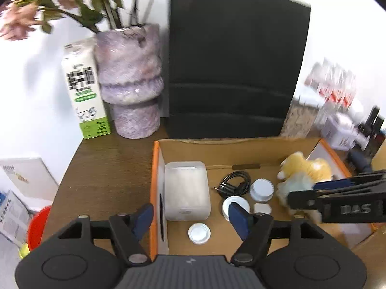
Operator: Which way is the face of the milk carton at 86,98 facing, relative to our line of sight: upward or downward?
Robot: Down
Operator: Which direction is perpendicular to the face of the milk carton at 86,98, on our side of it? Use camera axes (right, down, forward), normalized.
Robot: (0.30, 0.61, -0.74)
